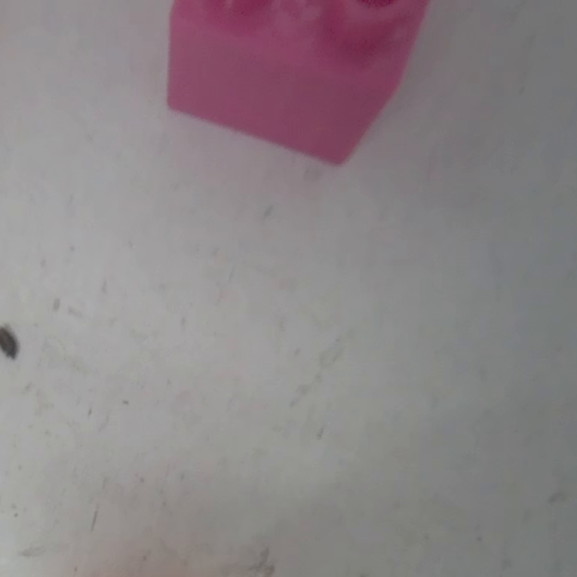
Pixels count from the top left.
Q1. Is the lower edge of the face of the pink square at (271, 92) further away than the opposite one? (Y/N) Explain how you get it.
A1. Normal (right, down, forward): [-0.26, 0.90, -0.34]
Result: Y

